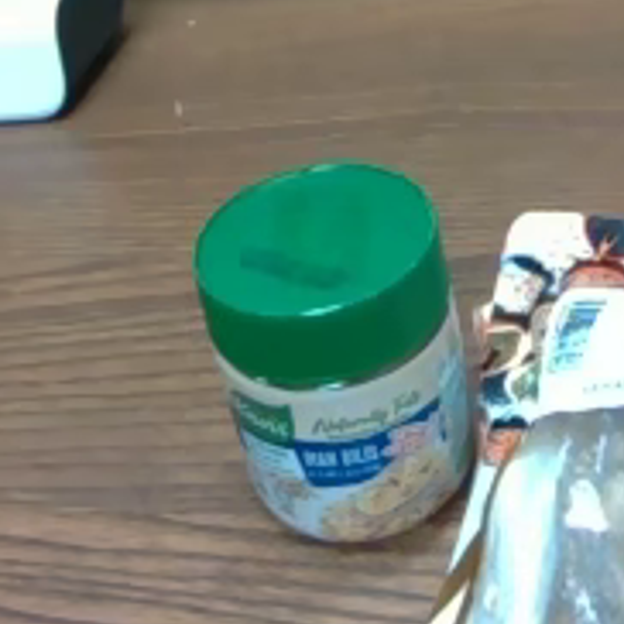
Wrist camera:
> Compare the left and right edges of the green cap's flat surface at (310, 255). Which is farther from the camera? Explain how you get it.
Normal (right, down, forward): (-0.21, -0.70, -0.68)
Result: The left edge
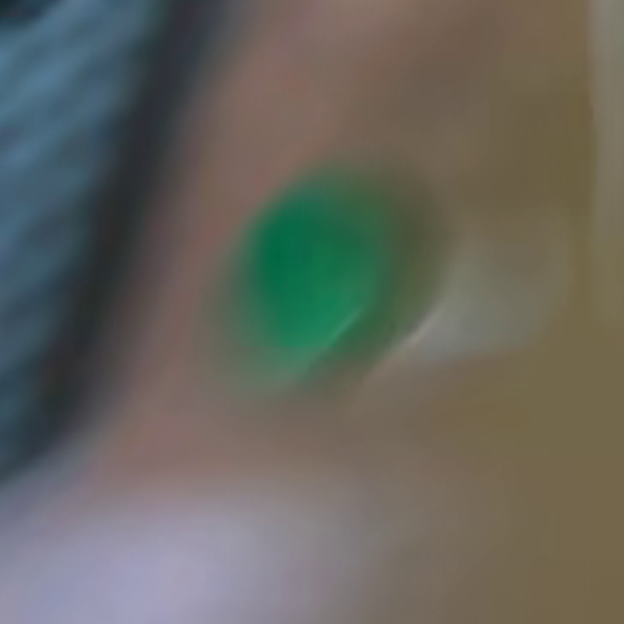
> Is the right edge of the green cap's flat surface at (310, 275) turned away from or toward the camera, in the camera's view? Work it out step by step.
Normal (right, down, forward): (-0.78, -0.10, -0.61)
Result: Toward the camera
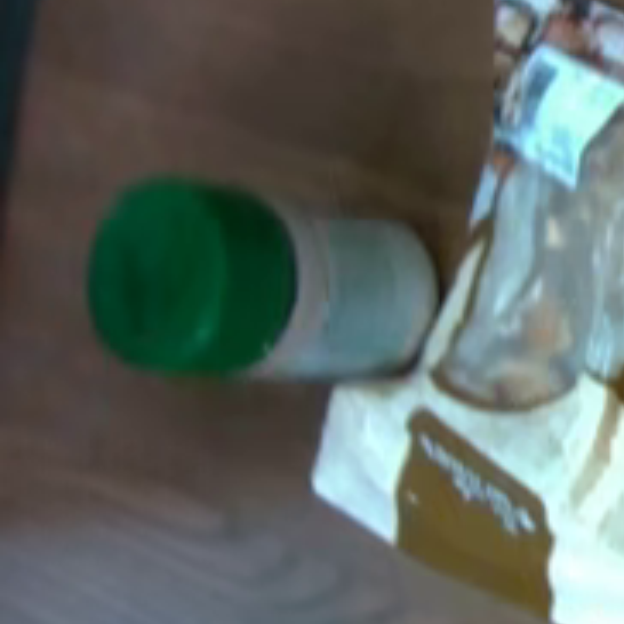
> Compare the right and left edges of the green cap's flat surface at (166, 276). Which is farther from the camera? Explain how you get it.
Normal (right, down, forward): (-0.77, -0.08, -0.63)
Result: The left edge
